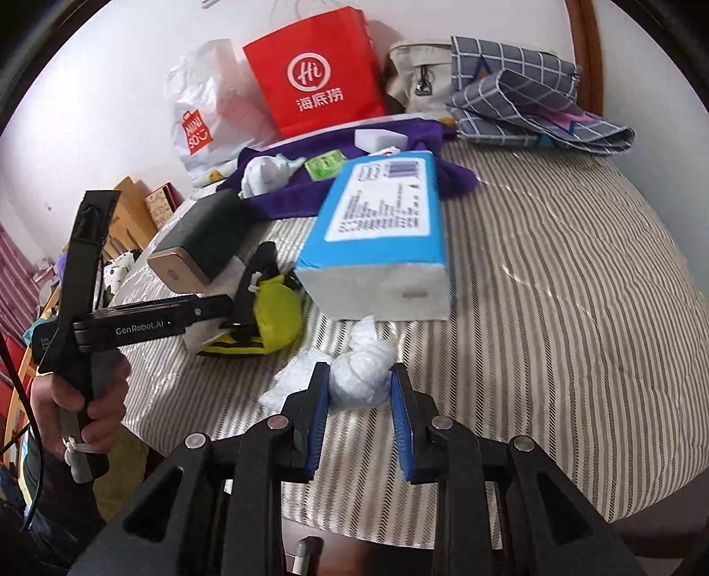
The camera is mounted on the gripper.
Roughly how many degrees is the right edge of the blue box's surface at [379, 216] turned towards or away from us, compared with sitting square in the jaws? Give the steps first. Normal (right, down, forward): x=-0.25, y=-0.64, z=-0.73
Line between the fingertips: x=1.00, y=0.00, z=-0.02
Result: towards us by 14 deg
